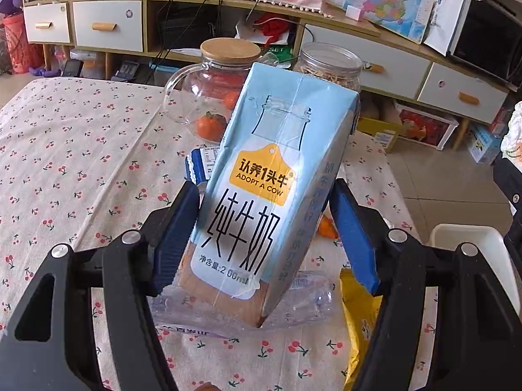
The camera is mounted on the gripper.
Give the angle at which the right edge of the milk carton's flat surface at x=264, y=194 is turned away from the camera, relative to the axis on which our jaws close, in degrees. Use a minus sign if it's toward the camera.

-16

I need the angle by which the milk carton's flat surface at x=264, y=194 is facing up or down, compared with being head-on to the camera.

1° down

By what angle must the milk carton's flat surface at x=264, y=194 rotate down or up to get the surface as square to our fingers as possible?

Turn it 31° down

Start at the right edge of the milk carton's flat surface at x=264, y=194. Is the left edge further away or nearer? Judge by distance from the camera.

Further away

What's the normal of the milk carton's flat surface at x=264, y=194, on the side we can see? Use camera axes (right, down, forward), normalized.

[-0.28, 0.02, -0.96]

